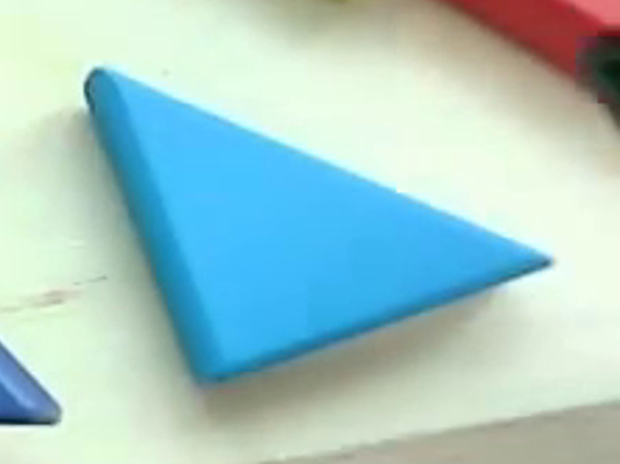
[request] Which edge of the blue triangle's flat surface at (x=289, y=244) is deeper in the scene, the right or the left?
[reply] The right edge
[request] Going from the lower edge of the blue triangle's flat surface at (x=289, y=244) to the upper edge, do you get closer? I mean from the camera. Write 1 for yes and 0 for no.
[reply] 0
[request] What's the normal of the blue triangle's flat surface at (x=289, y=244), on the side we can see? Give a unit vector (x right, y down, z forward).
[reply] (0.32, -0.22, -0.92)
